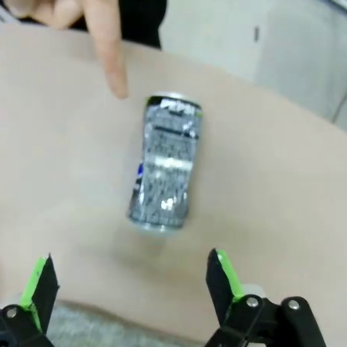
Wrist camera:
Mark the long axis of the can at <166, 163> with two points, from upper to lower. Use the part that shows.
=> <176, 96> and <155, 229>
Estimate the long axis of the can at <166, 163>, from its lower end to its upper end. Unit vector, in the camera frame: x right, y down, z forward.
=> x=0.17, y=-0.98, z=0.08
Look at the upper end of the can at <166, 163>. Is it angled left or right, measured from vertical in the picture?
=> Right.
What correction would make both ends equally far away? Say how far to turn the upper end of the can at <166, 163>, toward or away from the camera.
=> Turn it 7° toward the camera.
